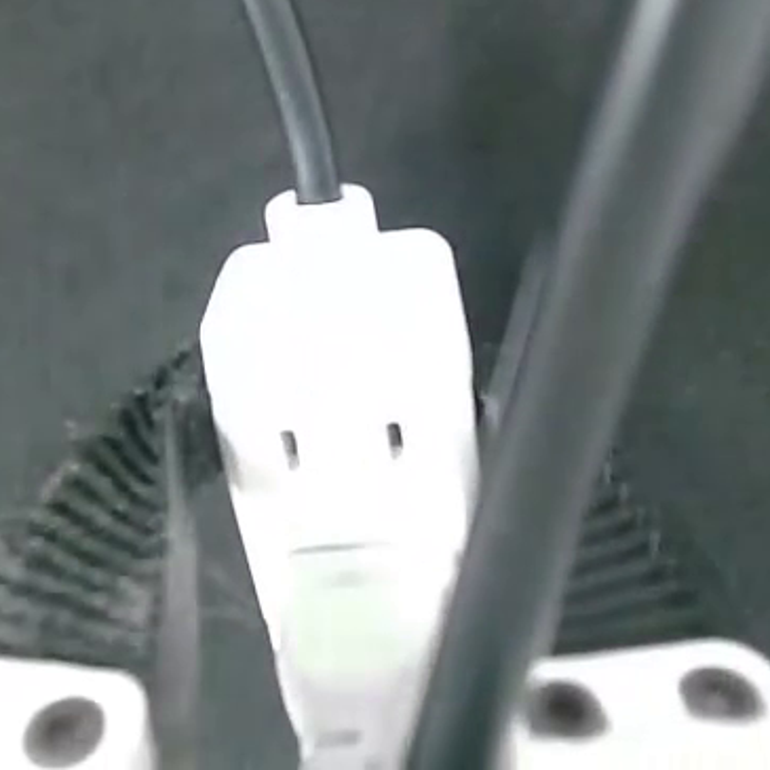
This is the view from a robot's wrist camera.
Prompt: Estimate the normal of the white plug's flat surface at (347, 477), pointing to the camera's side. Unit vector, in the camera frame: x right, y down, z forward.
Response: [-0.08, 0.23, -0.97]

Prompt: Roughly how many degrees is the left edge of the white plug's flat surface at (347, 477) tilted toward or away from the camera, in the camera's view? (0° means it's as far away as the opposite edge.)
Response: Away from the camera by 7 degrees.

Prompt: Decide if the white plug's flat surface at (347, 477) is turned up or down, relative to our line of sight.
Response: Down.

